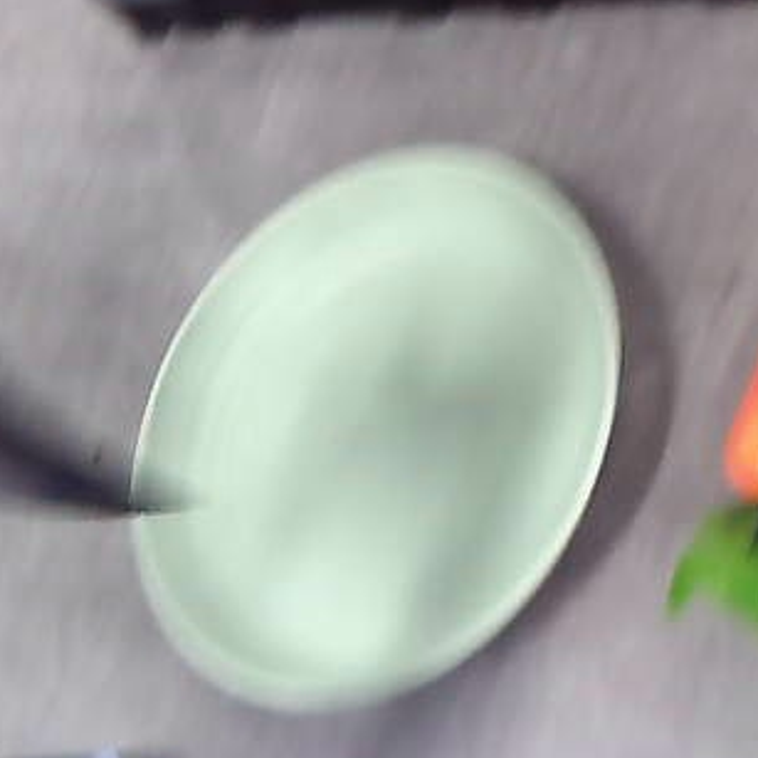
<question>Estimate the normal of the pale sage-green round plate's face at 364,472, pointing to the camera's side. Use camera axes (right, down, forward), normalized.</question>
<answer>x=-0.54, y=-0.41, z=-0.73</answer>
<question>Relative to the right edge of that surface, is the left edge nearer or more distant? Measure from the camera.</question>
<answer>more distant</answer>
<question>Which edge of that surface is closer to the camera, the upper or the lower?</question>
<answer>lower</answer>
